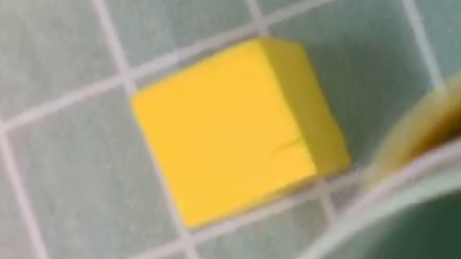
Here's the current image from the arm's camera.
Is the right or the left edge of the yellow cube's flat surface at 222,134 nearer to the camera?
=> right
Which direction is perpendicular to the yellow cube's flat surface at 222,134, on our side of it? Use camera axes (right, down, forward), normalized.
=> (-0.34, 0.02, -0.94)
